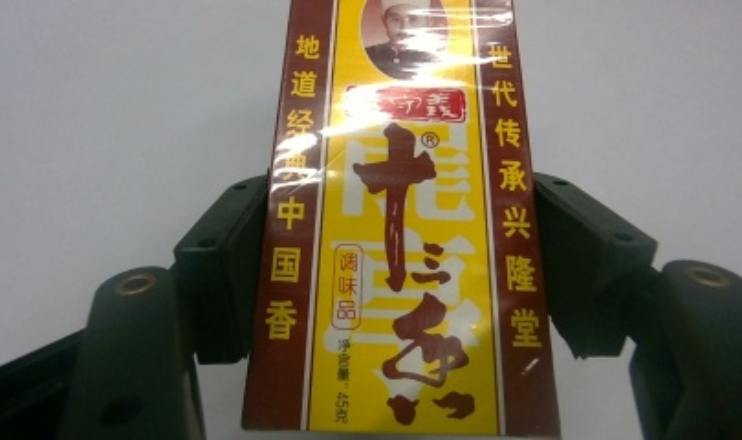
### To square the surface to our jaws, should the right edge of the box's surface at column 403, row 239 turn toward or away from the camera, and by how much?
Turn it toward the camera by 1 degree

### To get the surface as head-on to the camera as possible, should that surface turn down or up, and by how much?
Turn it down by 16 degrees

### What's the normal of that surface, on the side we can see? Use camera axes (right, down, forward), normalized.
x=0.02, y=-0.32, z=-0.95

